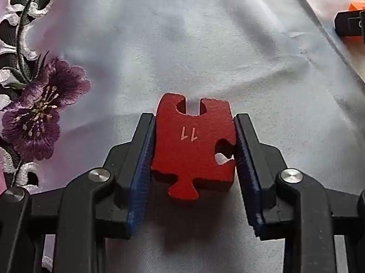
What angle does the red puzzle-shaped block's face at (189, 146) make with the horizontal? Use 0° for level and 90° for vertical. 7°
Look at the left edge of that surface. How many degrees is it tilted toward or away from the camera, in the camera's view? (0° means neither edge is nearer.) 3° toward the camera
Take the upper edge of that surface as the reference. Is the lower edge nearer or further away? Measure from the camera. nearer
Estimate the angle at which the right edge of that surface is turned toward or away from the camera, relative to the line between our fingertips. 3° away from the camera
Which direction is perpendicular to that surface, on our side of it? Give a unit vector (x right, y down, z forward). [0.03, -0.48, -0.88]
